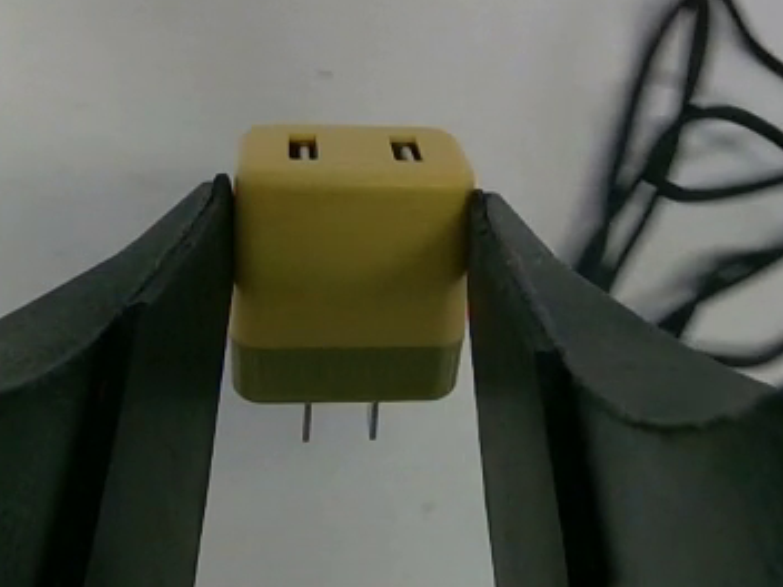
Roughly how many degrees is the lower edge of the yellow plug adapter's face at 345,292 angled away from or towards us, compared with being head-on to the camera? 34° away.
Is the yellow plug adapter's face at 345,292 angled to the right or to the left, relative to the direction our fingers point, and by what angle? 7° right.
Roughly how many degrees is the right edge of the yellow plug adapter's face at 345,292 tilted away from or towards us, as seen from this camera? 3° away.
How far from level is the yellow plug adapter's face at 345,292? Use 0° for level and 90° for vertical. 31°.
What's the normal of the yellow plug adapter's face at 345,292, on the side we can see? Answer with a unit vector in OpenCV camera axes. [0.09, 0.56, -0.83]
